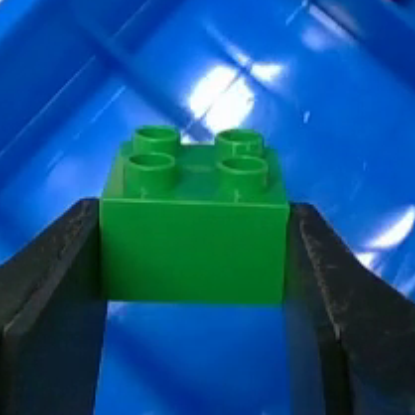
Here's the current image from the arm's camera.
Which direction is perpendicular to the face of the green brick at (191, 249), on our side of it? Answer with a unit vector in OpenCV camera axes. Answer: (-0.04, 0.38, -0.92)
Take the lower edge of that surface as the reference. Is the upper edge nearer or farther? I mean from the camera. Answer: Nearer
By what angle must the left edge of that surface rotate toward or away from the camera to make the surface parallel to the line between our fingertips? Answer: Turn it toward the camera by 1 degree
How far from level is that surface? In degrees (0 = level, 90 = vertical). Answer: 29 degrees
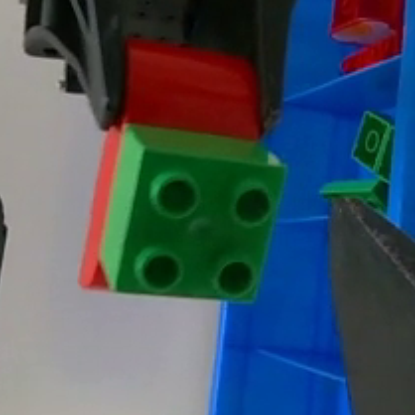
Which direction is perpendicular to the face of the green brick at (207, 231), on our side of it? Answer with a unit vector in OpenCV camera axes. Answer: (0.26, 0.30, -0.92)
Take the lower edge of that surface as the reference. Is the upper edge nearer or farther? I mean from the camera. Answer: Nearer
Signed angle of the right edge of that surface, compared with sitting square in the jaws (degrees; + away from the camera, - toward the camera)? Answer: 15
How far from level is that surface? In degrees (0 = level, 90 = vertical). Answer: 89 degrees
